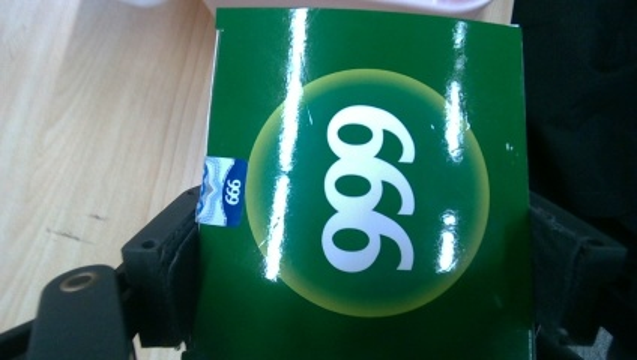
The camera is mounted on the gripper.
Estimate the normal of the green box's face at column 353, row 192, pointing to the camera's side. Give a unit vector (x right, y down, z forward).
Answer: [0.00, -0.09, -1.00]
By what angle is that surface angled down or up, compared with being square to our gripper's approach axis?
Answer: 24° up.
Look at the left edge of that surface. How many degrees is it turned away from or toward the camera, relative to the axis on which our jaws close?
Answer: 0°.
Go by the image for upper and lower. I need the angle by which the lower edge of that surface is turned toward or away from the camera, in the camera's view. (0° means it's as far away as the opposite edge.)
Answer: 3° toward.
